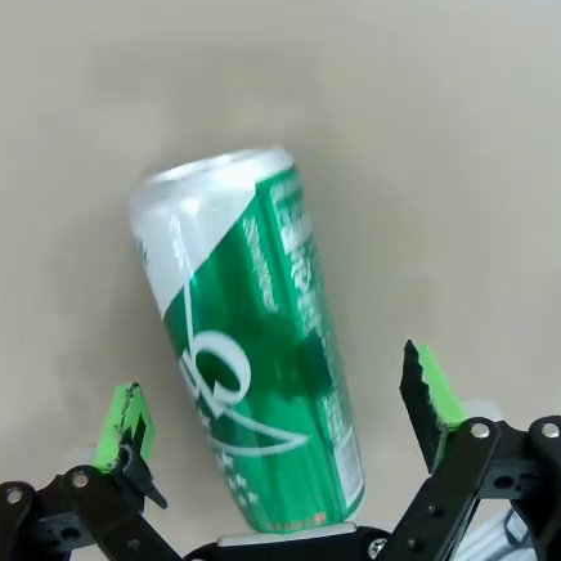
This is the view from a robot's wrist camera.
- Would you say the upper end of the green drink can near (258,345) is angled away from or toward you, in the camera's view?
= Toward.
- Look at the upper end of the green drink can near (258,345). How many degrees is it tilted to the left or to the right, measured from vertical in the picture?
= Left by 15°.
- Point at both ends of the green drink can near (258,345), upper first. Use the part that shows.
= (207,158) and (309,531)
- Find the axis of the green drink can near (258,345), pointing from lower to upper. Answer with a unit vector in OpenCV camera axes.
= [-0.22, -0.92, -0.32]
